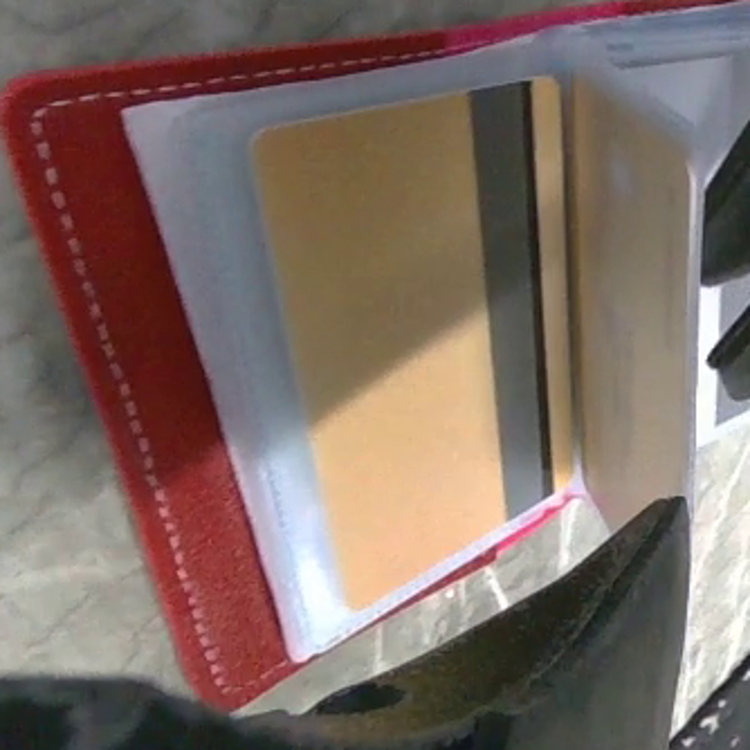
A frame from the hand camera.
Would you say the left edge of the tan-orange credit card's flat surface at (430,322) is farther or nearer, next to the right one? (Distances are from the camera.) nearer
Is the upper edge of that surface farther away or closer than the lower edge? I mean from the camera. closer
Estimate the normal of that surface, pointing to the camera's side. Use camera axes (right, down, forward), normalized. [0.55, 0.34, -0.76]
